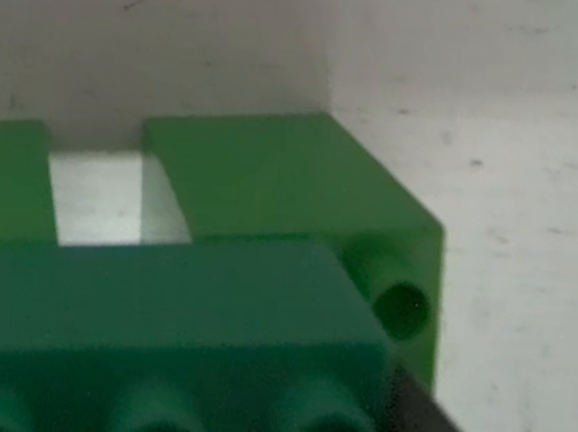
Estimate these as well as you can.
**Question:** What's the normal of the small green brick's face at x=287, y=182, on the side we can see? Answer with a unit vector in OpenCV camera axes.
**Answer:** x=0.11, y=-0.89, z=-0.44

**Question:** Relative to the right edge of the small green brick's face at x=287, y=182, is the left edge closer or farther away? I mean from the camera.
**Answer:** Closer.

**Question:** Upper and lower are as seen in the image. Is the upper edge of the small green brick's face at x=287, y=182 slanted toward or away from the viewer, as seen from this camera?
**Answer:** Away.

